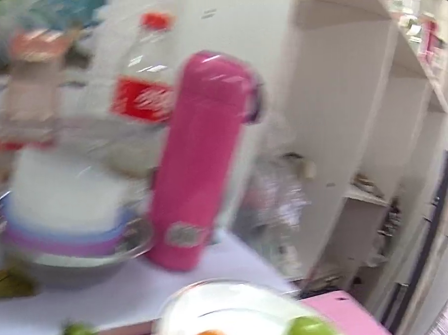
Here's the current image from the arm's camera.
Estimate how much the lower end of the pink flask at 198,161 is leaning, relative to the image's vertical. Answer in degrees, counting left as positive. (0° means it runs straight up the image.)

13

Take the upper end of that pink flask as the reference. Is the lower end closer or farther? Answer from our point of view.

farther

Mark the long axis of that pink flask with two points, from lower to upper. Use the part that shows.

172,270 and 220,54

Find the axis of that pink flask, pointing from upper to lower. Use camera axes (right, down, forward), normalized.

x=-0.26, y=0.95, z=0.15

